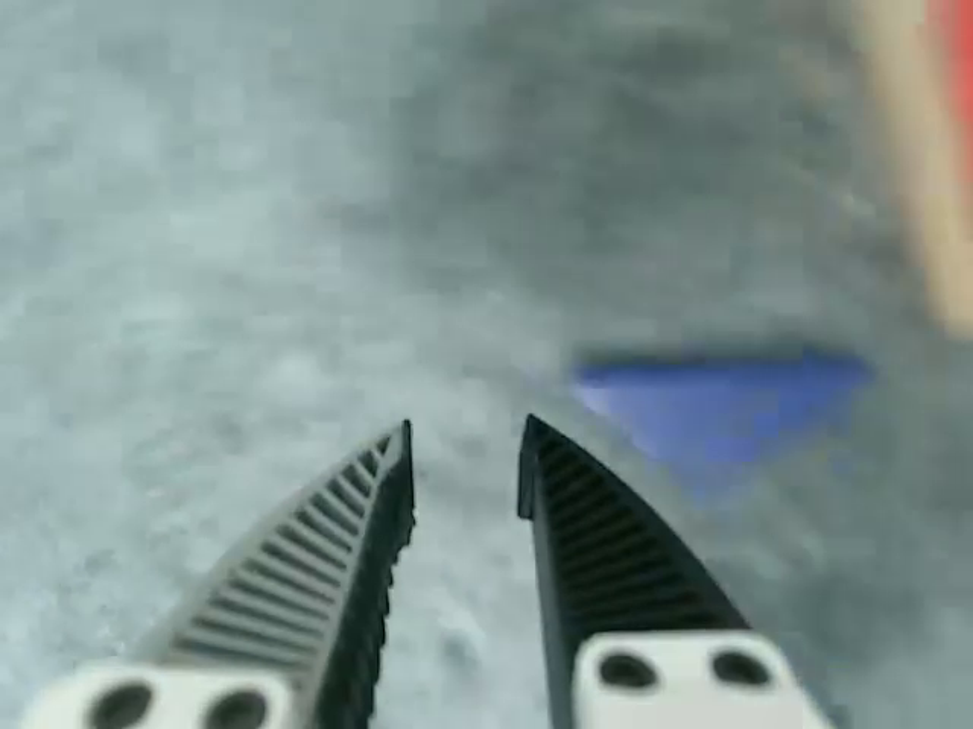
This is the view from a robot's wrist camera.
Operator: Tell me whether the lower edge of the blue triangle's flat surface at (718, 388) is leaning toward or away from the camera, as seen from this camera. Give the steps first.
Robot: Normal (right, down, forward): (-0.08, 0.35, -0.93)
Result: away
